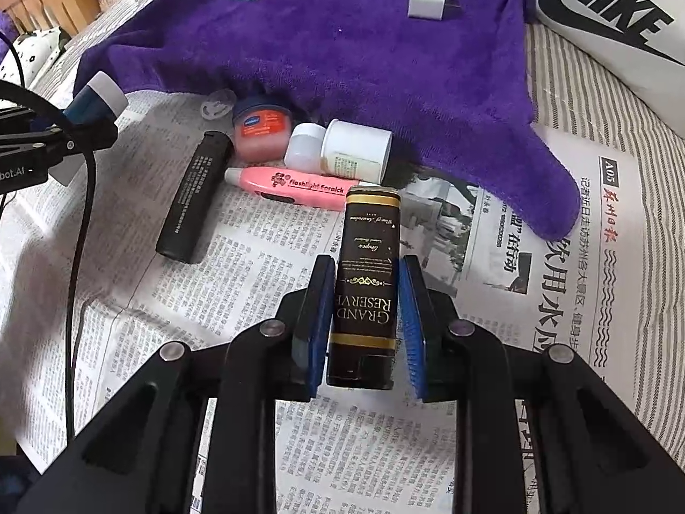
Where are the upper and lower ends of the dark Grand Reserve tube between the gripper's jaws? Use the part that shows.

(x=373, y=185) and (x=359, y=389)

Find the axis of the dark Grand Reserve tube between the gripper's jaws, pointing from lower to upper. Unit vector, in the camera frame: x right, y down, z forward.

x=0.09, y=-0.96, z=0.25

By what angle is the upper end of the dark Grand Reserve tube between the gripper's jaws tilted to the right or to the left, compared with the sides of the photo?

4 degrees right

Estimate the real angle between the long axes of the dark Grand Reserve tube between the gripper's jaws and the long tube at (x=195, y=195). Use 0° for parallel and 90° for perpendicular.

7 degrees

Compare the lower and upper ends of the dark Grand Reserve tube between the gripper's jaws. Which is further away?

upper

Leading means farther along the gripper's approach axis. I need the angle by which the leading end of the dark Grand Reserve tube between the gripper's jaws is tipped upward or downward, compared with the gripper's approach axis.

47 degrees up

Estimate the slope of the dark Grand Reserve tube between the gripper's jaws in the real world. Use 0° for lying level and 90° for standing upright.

3 degrees

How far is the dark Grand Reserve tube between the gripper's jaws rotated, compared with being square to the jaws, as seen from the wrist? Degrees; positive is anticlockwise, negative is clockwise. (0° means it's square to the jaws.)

-5

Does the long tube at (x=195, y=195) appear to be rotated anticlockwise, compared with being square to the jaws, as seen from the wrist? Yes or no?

no

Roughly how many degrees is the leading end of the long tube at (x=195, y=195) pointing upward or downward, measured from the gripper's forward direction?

46 degrees up

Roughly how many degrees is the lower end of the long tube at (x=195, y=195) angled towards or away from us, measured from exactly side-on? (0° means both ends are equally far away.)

18 degrees towards

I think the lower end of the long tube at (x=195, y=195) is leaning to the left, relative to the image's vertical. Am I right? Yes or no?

yes

